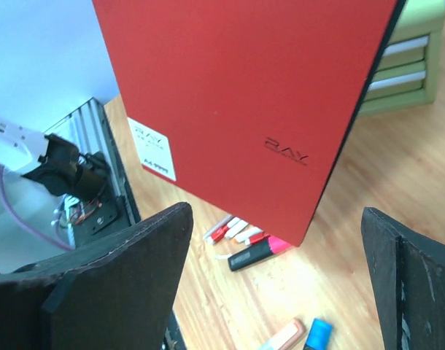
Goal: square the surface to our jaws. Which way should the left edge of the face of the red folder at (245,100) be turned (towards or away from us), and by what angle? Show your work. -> Normal (right, down, forward): x=-0.55, y=0.66, z=-0.50
Line between the fingertips: x=0.98, y=-0.01, z=-0.22
Result: turn it towards us by 26°
